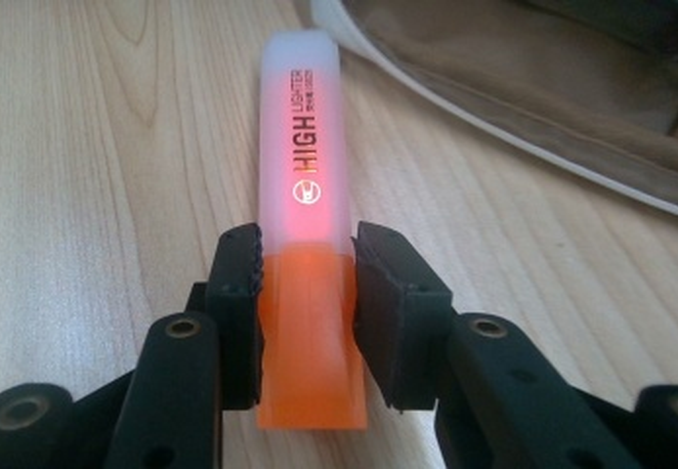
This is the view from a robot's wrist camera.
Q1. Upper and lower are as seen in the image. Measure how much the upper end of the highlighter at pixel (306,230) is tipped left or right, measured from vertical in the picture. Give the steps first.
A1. Ends: upper (300,31); lower (311,428)
Result: 2 deg left.

